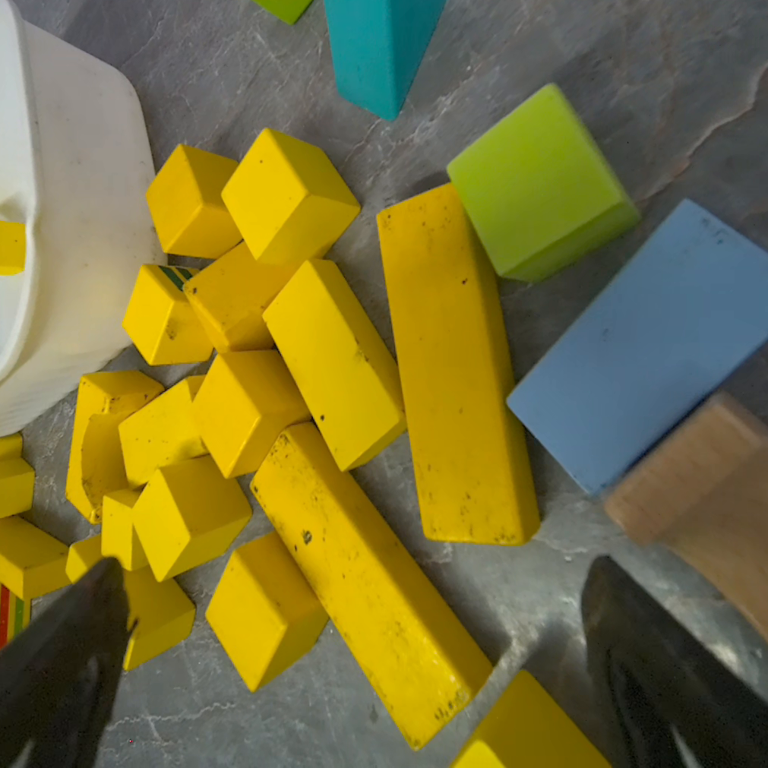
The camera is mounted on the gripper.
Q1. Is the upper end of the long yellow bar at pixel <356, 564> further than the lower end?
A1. yes

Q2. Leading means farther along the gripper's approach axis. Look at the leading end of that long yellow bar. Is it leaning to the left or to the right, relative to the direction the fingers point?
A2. left

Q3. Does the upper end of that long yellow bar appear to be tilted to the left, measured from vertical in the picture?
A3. yes

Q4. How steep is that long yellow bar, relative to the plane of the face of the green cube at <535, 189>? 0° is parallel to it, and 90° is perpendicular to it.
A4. 0 deg

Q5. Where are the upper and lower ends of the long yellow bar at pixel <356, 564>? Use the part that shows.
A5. <272, 442> and <459, 714>

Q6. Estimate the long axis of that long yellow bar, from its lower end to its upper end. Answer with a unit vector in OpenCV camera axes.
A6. x=-0.65, y=-0.69, z=0.32

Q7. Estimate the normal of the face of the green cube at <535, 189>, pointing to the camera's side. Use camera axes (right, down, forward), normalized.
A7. x=-0.54, y=0.11, z=-0.84

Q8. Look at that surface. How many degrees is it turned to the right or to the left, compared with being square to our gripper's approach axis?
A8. left by 39 deg

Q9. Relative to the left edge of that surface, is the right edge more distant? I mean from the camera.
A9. no

